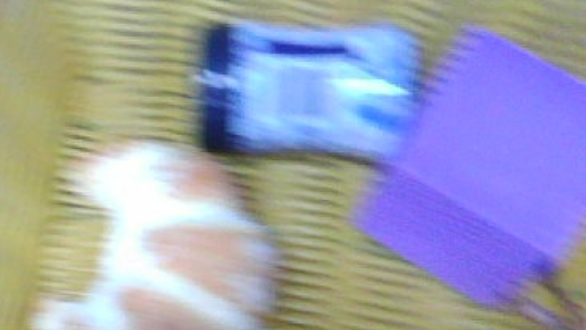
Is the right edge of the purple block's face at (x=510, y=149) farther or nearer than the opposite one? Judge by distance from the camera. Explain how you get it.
Normal (right, down, forward): x=0.12, y=-0.41, z=-0.91
Result: Farther.
